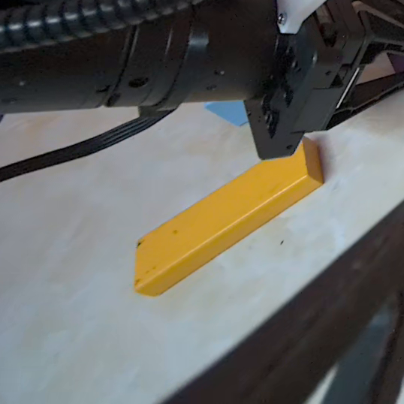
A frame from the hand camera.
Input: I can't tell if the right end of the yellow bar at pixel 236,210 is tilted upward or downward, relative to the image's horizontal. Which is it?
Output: Upward
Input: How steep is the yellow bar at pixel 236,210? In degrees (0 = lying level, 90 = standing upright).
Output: 0 deg
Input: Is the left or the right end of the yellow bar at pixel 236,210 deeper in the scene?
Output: The left end
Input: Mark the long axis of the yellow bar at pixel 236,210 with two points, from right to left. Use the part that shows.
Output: 322,155 and 128,280
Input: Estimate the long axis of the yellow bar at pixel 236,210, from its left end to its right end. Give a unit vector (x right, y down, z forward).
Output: x=0.75, y=-0.47, z=-0.48
